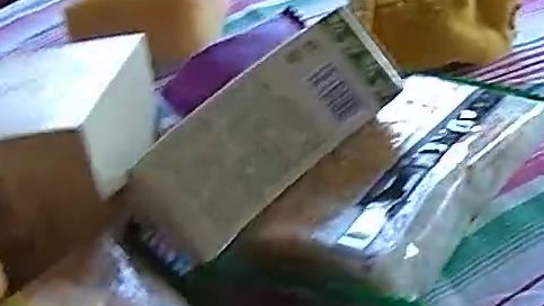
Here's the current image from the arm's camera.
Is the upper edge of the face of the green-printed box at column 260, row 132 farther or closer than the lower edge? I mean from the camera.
farther
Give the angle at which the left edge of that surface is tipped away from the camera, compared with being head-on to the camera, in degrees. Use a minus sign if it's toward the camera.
-14
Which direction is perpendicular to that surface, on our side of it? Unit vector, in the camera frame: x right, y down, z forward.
x=0.25, y=-0.19, z=-0.95
